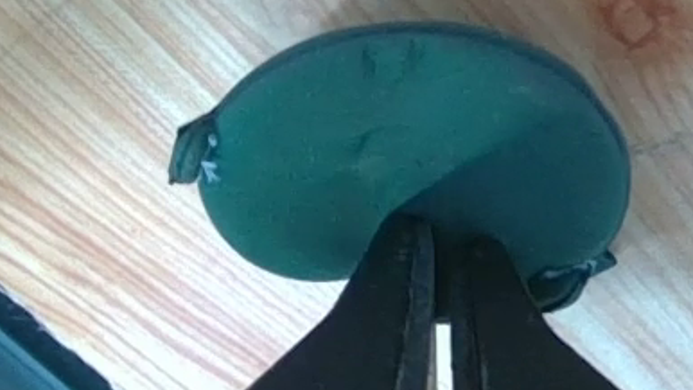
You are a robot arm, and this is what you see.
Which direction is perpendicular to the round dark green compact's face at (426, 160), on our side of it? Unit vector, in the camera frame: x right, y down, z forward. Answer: (-0.20, 0.57, -0.80)
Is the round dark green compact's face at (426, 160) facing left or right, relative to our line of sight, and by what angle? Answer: left by 10 deg
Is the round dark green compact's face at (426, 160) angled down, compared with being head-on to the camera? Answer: yes
